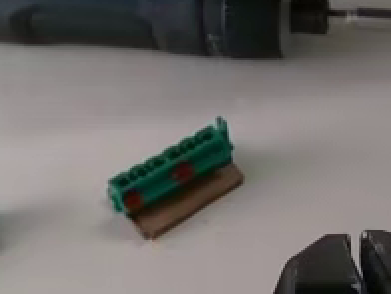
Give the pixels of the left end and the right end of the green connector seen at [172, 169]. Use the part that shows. [110, 200] and [233, 138]
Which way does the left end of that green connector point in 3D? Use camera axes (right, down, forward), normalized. x=-0.86, y=0.44, z=-0.26
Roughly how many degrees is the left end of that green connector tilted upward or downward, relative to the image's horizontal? down by 27°
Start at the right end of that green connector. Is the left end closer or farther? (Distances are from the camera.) closer
